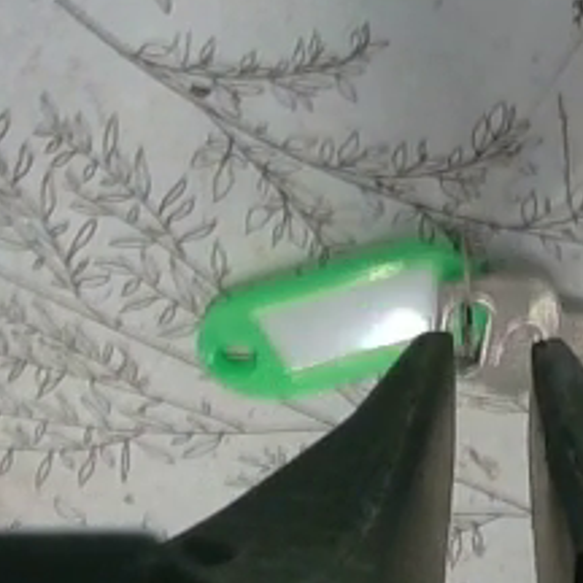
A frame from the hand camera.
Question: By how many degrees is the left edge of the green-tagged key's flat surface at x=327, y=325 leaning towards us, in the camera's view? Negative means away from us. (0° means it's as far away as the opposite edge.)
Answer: -8

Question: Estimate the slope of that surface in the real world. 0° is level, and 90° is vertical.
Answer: 1 degree.

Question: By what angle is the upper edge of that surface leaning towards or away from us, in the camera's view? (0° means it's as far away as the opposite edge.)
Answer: 38 degrees towards.

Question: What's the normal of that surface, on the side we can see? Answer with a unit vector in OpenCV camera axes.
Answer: [-0.14, 0.58, -0.80]

